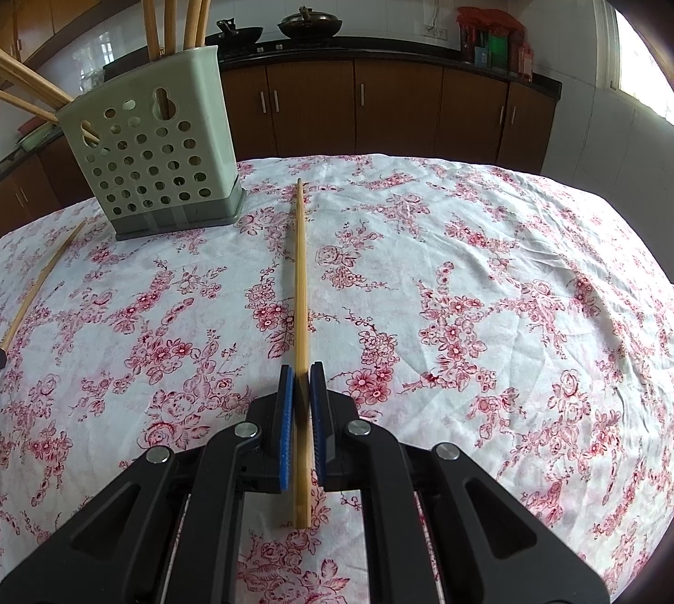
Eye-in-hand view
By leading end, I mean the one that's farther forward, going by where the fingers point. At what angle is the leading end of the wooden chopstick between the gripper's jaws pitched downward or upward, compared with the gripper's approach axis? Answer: Upward by 35°.
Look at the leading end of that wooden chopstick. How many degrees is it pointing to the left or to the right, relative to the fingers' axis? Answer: To the left by 1°.
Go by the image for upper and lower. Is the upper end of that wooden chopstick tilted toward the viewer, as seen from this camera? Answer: Nope.
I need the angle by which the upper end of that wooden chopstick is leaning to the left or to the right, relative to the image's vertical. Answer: To the left by 1°.
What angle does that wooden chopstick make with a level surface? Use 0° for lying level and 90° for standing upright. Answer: 0°.
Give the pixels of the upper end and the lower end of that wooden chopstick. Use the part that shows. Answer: (299, 179) and (303, 528)
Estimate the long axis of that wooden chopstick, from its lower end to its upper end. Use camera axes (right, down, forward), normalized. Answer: x=-0.09, y=-0.76, z=0.64
